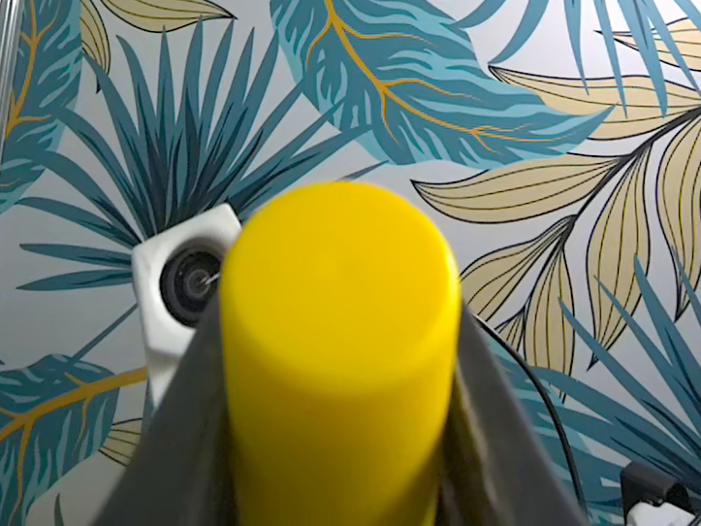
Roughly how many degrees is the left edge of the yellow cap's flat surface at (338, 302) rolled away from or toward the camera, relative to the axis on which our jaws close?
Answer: Toward by 4°
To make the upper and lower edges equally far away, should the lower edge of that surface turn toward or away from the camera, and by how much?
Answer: Turn it away from the camera by 29°
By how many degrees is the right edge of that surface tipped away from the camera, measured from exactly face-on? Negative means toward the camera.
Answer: 5
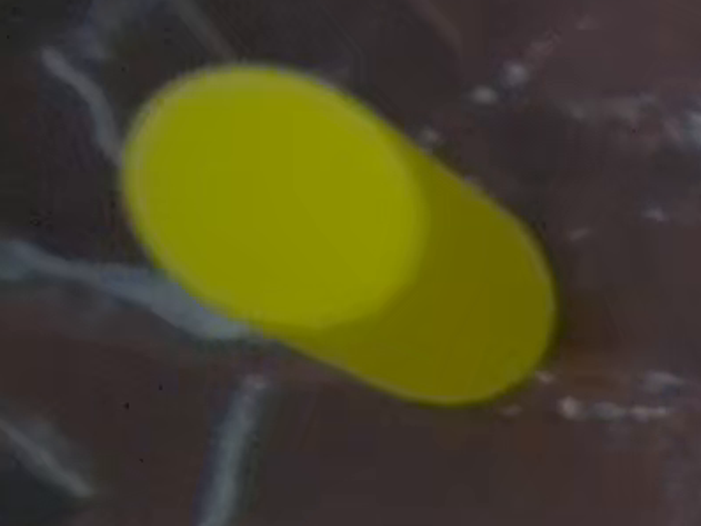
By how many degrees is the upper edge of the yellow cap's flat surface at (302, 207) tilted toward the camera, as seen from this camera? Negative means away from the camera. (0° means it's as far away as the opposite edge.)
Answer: -20
